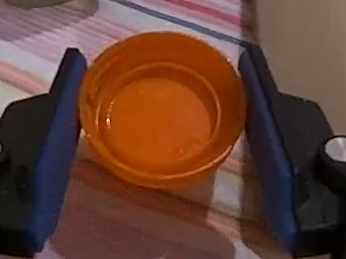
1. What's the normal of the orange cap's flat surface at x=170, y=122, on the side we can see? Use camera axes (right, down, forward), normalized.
x=0.00, y=-0.37, z=-0.93
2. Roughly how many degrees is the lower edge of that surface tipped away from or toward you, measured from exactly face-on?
23 deg toward me
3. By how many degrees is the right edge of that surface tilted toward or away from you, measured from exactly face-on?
0 deg
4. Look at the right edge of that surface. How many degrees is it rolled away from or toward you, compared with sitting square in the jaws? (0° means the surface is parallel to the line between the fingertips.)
1 deg toward me
